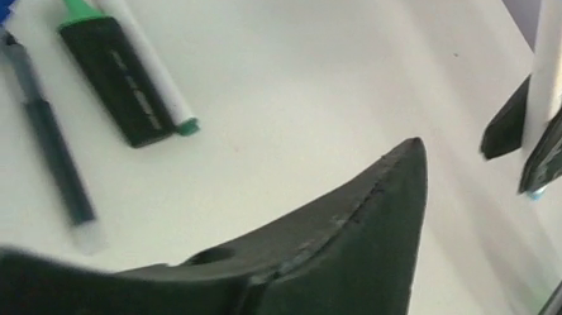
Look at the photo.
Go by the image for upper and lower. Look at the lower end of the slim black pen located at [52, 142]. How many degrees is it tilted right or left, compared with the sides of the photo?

22 deg right

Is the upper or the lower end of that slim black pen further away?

upper

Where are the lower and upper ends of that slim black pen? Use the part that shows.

[95, 251] and [6, 27]

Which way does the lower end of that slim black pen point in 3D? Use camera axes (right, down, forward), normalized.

(0.39, 0.90, -0.20)

